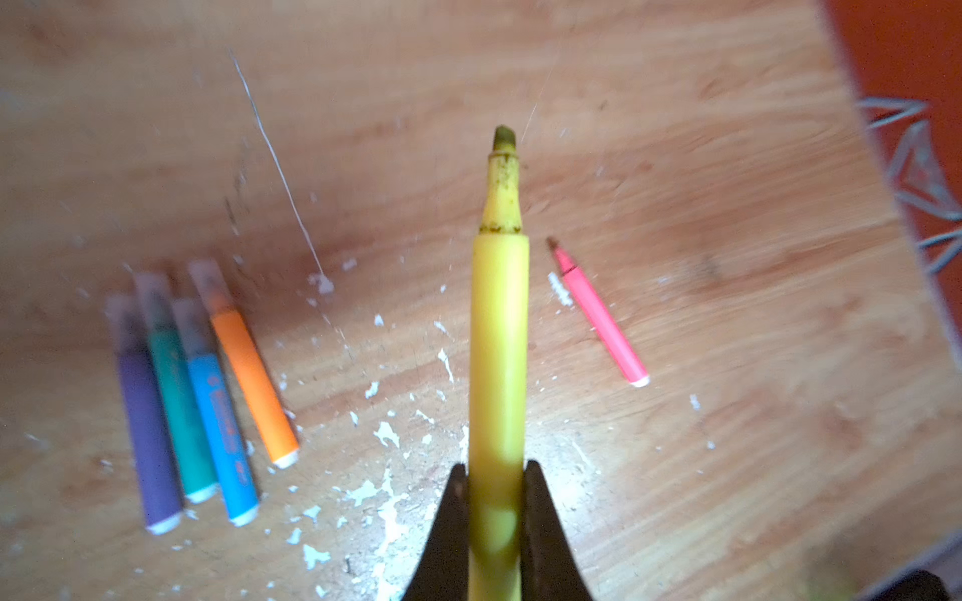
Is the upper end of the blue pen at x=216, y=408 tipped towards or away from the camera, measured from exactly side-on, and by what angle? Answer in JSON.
{"direction": "away", "degrees": 3}
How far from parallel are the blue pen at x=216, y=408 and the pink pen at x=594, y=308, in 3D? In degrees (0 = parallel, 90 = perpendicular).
13°
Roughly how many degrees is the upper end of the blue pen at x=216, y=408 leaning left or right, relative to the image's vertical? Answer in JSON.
{"direction": "left", "degrees": 15}
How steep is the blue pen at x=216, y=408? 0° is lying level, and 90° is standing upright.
1°
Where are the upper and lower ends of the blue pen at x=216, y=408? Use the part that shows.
x=186, y=297 and x=247, y=523
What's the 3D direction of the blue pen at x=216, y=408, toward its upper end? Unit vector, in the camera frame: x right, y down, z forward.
(-0.35, -0.93, 0.07)
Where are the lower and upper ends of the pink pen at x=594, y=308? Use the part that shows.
x=644, y=386 and x=549, y=238
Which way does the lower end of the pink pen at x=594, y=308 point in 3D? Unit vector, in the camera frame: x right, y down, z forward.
(0.55, 0.83, -0.04)
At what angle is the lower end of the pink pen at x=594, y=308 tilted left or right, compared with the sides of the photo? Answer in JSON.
{"direction": "right", "degrees": 33}
